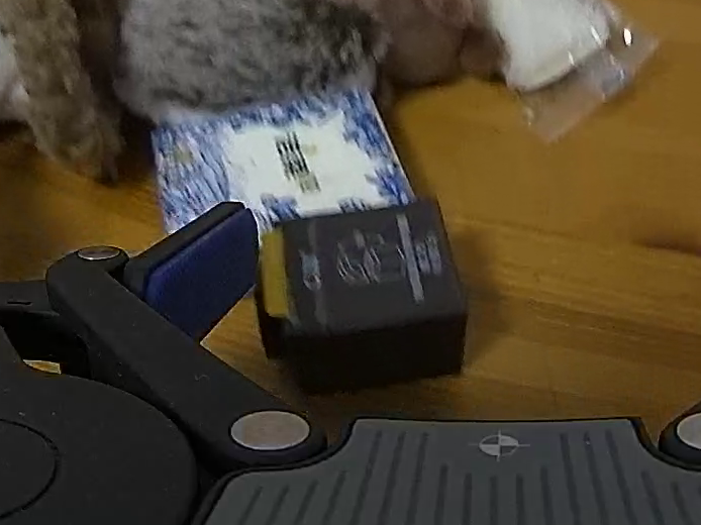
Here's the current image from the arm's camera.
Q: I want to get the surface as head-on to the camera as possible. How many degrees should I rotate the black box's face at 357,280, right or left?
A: Turn it right by 3°
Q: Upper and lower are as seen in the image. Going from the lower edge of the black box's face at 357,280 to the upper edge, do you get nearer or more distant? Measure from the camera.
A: More distant
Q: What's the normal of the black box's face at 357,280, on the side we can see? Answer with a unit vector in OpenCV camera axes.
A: x=-0.05, y=-0.53, z=-0.85
